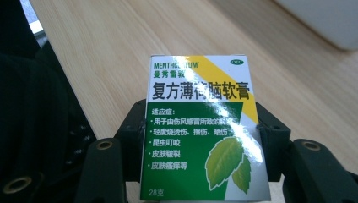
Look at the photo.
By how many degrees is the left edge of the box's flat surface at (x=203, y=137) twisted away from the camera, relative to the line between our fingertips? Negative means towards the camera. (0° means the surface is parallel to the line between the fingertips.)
1
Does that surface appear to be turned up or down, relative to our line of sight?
up
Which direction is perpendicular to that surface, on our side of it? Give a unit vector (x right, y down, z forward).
[-0.01, -0.42, -0.91]
